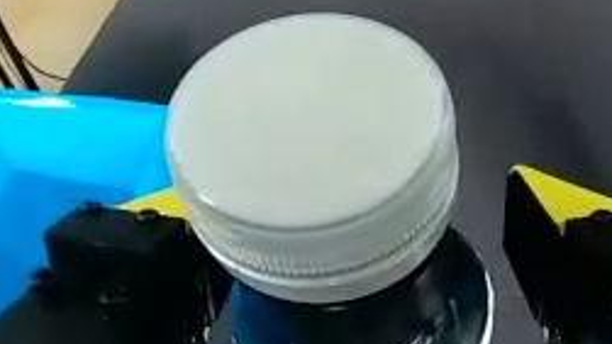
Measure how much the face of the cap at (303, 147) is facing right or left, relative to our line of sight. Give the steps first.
Normal (right, down, forward): (-0.17, -0.44, -0.88)
Result: 11 deg left.
